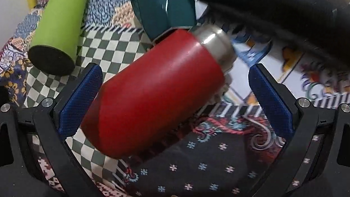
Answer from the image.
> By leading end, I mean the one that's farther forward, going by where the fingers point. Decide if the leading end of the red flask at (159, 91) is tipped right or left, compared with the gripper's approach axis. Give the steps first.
Ends: right (225, 33); left (90, 141)
Axis, left to right (right, down, forward): x=0.75, y=-0.66, z=-0.01
Fingers: x=0.00, y=-0.66, z=0.75
Result: Right.
